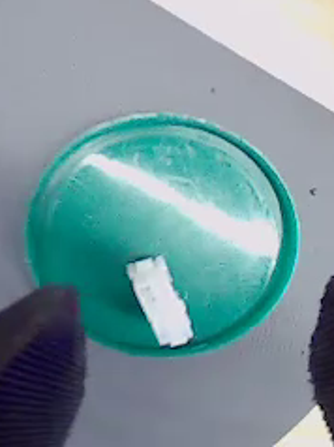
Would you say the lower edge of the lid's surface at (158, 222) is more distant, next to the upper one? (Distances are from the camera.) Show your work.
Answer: Normal (right, down, forward): [0.08, 0.16, -0.98]
Result: yes
